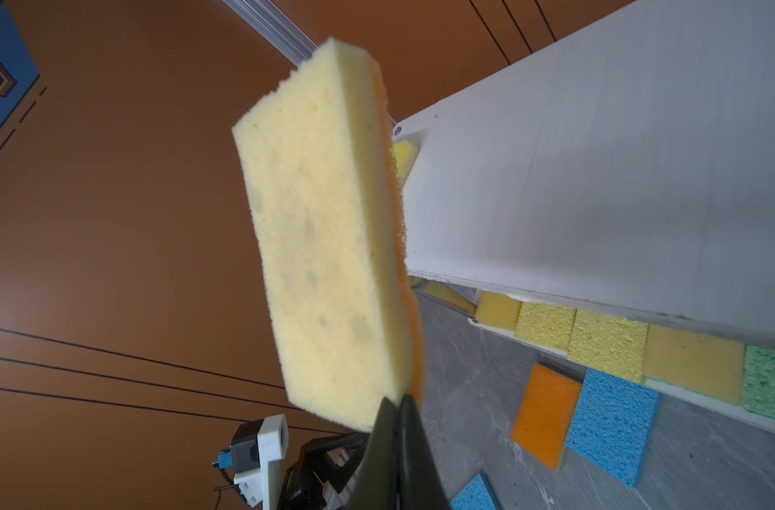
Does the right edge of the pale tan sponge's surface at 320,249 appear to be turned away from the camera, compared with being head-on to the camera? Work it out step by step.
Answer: Normal (right, down, forward): [-0.67, 0.21, -0.72]
Result: no
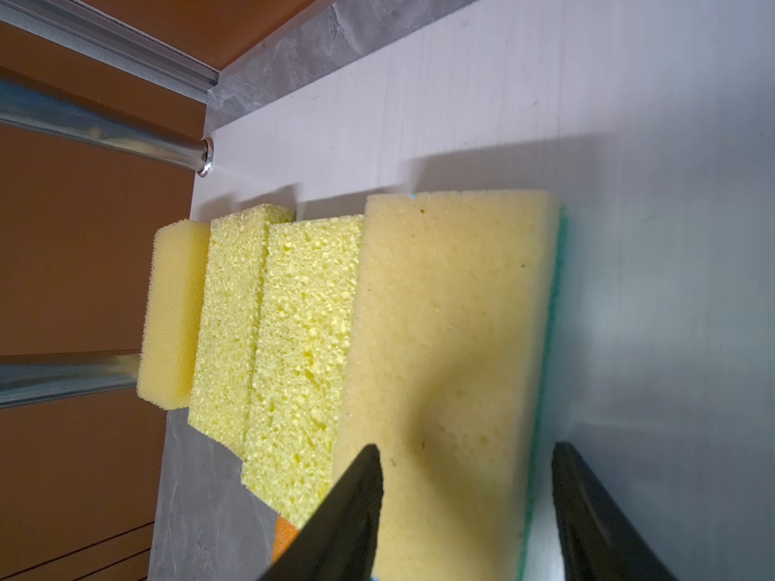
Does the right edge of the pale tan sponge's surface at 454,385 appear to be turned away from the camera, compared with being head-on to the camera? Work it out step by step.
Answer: Normal (right, down, forward): [-0.74, -0.04, -0.67]
Result: no
